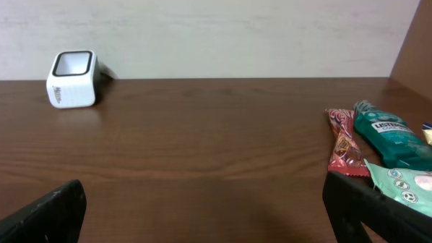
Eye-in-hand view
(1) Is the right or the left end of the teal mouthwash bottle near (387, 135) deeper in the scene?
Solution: Left.
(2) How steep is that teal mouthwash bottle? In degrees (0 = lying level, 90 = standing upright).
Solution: 2°.
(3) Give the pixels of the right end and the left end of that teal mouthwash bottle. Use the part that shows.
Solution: (426, 172) and (355, 103)
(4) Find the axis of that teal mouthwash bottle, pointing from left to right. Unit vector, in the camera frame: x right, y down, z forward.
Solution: [0.03, 0.58, -0.82]
